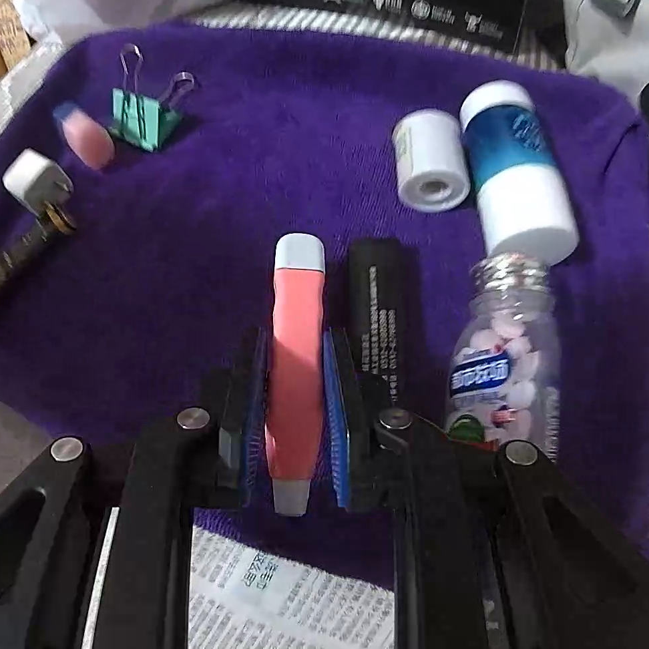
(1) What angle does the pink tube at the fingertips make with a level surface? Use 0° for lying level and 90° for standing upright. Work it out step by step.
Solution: Ends: lower (290, 515); upper (301, 233)
Axis, upper to lower (right, down, forward): (-0.02, 0.97, -0.25)
Up: (-0.07, -0.30, -0.95)
Result: 3°
